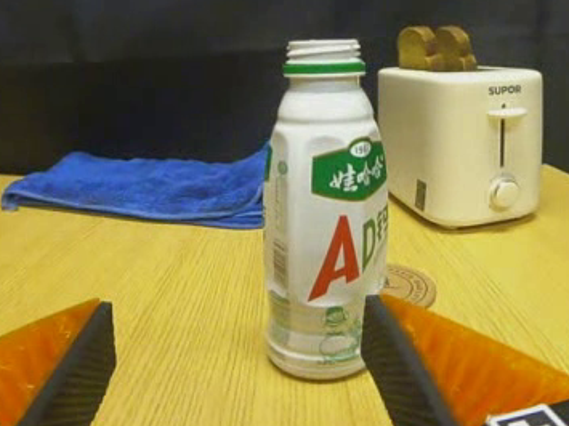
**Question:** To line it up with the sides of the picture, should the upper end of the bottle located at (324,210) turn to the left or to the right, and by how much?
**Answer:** turn it to the left by 2°

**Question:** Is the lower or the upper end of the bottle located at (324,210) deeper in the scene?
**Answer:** the lower end

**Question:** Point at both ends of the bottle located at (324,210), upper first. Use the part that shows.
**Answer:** (325,40) and (315,378)

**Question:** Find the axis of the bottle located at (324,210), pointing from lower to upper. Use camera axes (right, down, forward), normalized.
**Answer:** [0.00, -0.95, -0.30]

